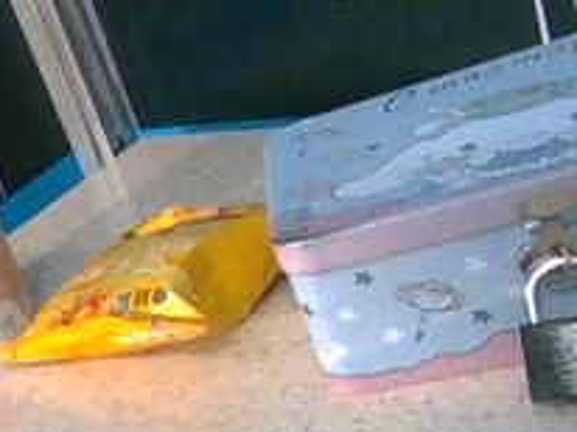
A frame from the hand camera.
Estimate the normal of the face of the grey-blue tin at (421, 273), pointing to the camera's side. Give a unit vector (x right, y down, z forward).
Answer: (0.05, 0.45, -0.89)
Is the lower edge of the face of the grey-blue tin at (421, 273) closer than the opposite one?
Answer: No
